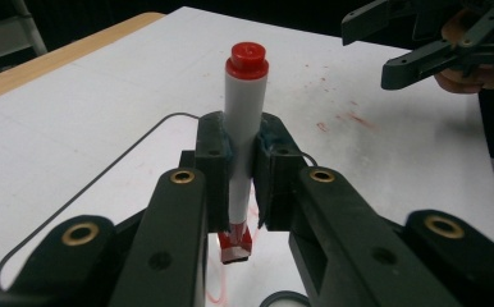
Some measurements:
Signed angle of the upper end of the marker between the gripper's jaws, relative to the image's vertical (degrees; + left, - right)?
-2
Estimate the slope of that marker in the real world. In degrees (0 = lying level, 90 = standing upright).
87°.
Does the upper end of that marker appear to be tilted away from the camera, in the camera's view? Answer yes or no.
No.
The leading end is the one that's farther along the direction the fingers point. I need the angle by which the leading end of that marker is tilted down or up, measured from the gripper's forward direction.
Down by 67°.
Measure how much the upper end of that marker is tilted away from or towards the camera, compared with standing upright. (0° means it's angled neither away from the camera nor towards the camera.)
Away from the camera by 3°.
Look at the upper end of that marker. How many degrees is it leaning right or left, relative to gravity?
Left by 2°.
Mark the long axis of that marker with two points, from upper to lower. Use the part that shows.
(245, 42) and (237, 263)
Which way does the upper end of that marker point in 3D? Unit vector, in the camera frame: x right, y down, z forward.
(0.04, -0.76, -0.65)
